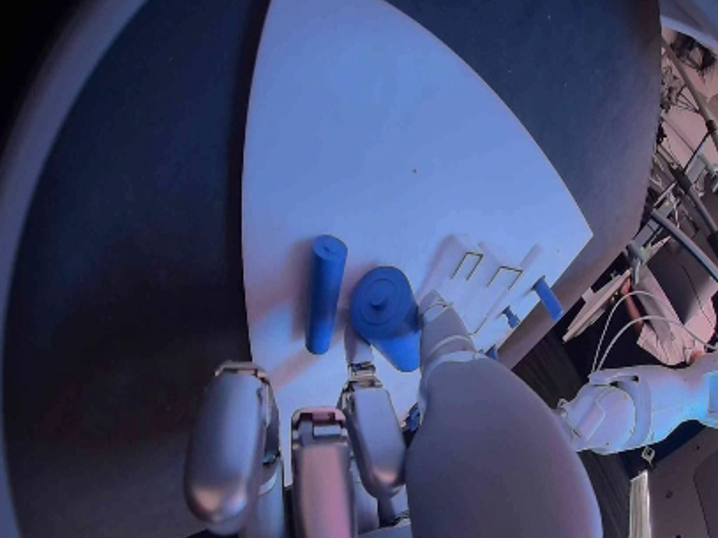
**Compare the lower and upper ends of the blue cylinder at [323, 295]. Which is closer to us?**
the upper end

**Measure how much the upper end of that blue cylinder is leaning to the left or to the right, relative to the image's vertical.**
8 deg to the right

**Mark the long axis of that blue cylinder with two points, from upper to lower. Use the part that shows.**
[332, 236] and [316, 354]

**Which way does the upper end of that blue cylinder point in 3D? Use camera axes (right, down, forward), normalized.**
x=0.24, y=-0.78, z=-0.57

